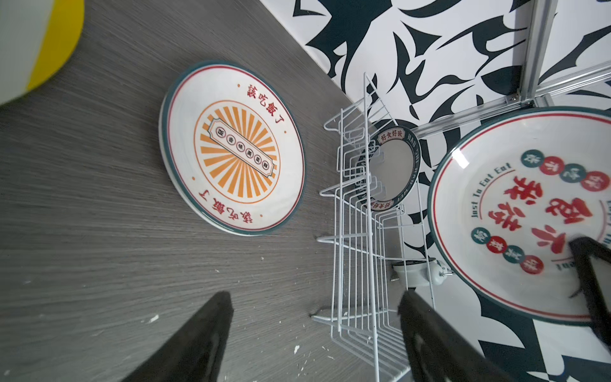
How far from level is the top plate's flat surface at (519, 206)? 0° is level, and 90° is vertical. 86 degrees
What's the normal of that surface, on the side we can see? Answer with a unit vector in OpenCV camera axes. x=-0.56, y=-0.02, z=-0.83
